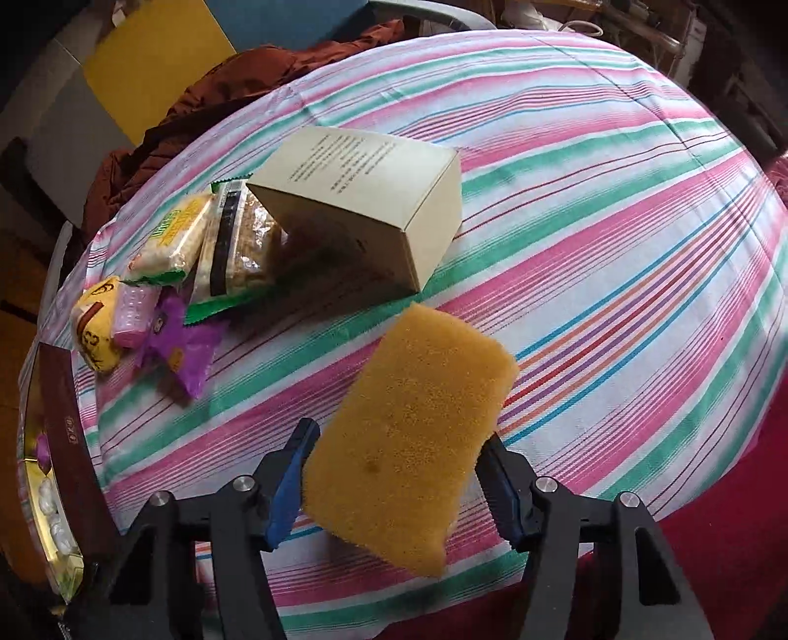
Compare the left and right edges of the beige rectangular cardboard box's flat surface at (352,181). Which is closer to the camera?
Right.
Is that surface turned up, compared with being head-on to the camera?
Yes.
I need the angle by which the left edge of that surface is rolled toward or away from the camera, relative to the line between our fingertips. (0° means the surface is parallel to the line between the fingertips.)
Away by 11 degrees.
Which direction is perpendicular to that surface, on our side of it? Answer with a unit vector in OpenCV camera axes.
[-0.18, -0.34, -0.92]
